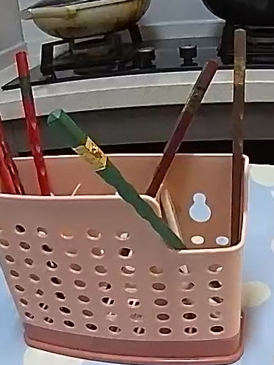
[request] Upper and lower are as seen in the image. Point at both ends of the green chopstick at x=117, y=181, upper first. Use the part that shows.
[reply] x=52, y=111 and x=183, y=250
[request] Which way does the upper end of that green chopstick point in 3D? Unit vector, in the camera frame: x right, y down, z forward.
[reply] [-0.48, -0.54, -0.69]
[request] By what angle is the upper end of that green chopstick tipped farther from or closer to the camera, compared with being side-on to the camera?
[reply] Closer to the camera by 45 degrees
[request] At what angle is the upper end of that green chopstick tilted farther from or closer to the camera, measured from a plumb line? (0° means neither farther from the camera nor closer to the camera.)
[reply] Closer to the camera by 23 degrees
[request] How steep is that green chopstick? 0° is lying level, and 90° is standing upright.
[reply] 57 degrees
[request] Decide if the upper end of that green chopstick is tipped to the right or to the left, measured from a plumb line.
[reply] To the left
